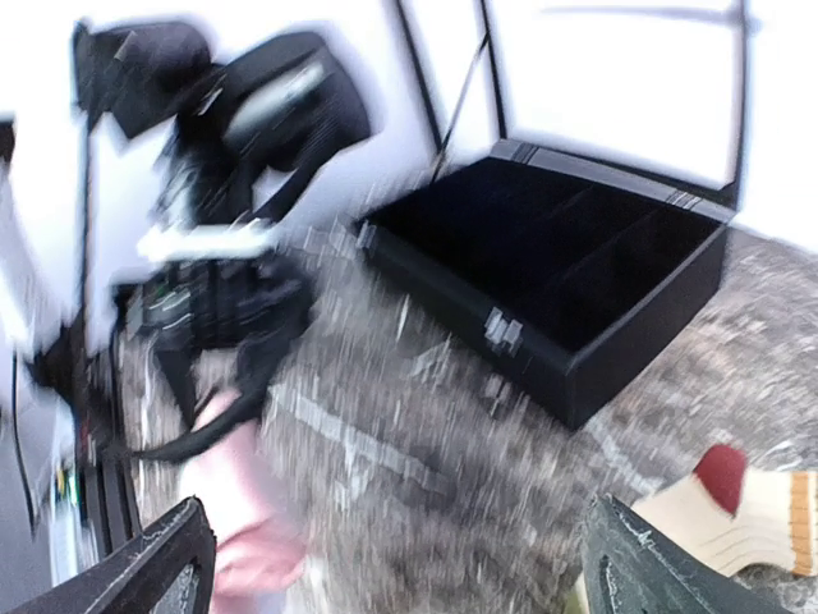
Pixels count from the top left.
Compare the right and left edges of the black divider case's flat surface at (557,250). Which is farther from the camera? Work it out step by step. Normal (right, down, forward): (-0.30, -0.74, -0.60)
Result: the left edge
